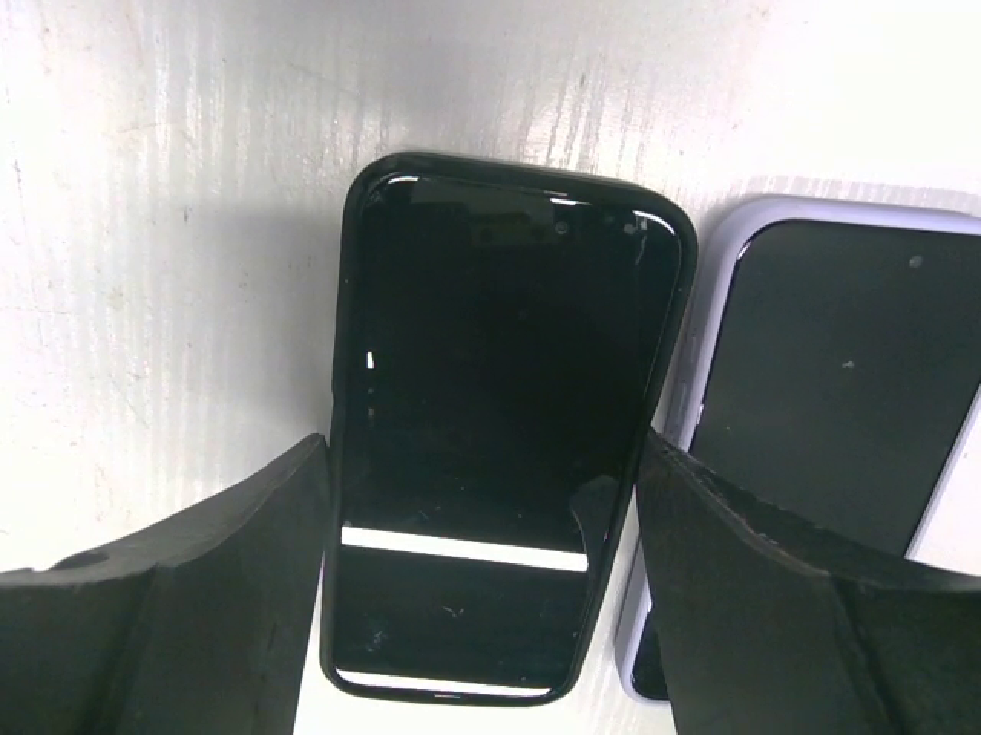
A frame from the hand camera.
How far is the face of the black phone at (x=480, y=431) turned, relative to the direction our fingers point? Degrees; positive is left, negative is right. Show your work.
Normal (right, down, forward): [0.05, 0.37, -0.93]
Fingers: [0.00, -0.76, 0.65]
Result: -4

